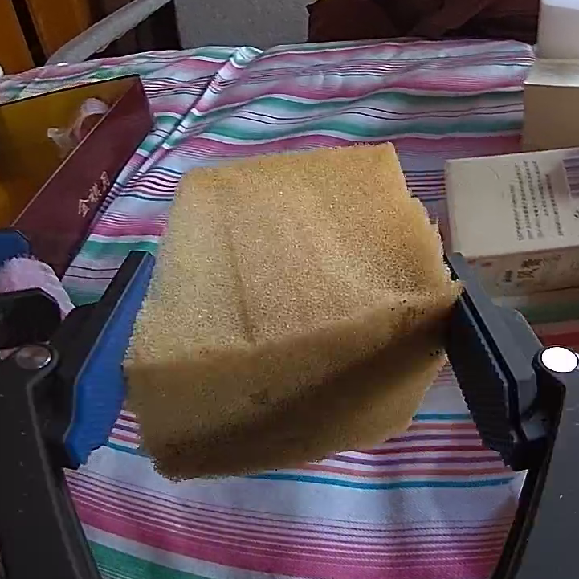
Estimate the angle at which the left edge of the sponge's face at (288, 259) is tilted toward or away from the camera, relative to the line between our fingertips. away from the camera by 6°
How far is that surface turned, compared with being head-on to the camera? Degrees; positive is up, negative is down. 45
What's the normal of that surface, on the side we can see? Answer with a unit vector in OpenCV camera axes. [-0.11, -0.66, -0.74]
